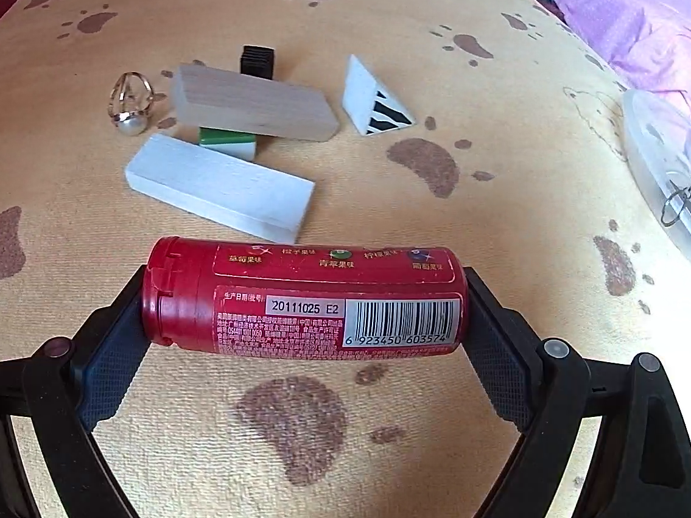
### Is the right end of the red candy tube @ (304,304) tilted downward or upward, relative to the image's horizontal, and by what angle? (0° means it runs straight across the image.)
2° down

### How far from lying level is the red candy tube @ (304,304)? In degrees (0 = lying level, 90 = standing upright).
3°

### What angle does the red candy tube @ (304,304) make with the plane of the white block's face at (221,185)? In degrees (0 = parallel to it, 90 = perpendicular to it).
3°

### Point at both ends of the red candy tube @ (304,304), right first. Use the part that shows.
(467,301) and (141,289)

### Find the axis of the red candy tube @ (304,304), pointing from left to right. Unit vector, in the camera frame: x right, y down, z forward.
(0.99, 0.03, 0.13)

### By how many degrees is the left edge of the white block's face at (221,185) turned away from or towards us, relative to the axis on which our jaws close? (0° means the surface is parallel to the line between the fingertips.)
4° towards

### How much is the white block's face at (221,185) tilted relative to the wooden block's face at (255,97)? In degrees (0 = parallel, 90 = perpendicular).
27°

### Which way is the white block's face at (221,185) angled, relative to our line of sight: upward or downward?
up

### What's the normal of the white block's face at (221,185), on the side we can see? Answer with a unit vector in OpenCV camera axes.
(0.18, -0.41, -0.89)

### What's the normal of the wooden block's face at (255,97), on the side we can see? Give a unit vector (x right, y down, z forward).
(0.59, -0.43, -0.69)

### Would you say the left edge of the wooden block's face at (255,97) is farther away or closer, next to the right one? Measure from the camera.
closer

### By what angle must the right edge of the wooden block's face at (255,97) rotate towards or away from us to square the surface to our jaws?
turn it 30° towards us

